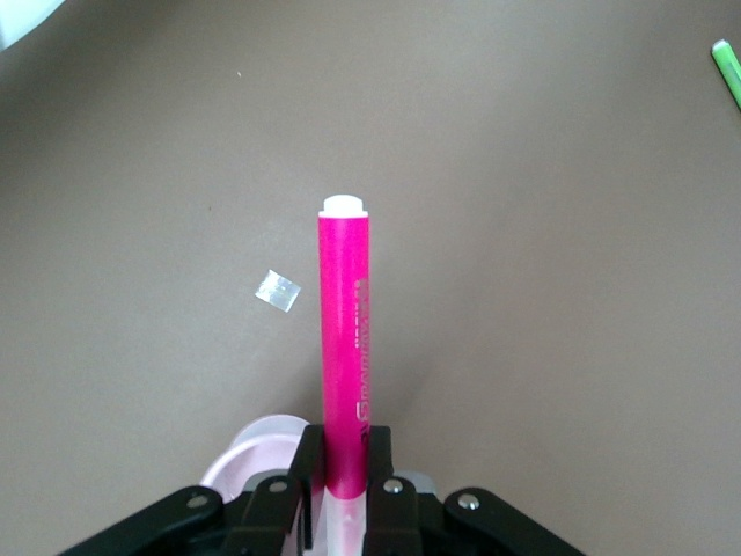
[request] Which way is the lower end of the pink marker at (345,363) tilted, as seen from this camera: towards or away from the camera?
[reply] Away
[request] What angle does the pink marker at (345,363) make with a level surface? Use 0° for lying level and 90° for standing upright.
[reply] 16°
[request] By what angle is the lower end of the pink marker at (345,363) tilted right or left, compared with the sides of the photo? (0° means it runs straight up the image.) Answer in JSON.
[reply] {"direction": "right", "degrees": 1}
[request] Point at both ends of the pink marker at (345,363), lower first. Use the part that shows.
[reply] (348,555) and (343,195)
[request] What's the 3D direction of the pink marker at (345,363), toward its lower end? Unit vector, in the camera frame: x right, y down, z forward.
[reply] (0.00, 0.99, 0.15)
